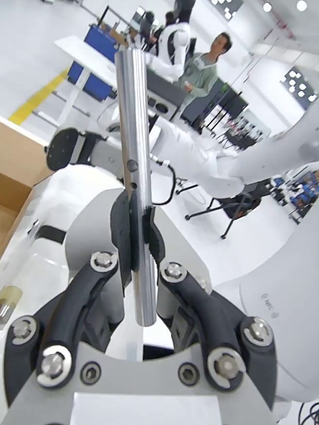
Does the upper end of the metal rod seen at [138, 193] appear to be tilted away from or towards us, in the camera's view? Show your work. Ends: upper [130, 49]; lower [147, 326]
Axis, lower to upper (right, down, forward): x=-0.04, y=-0.97, z=-0.24
Result: towards us
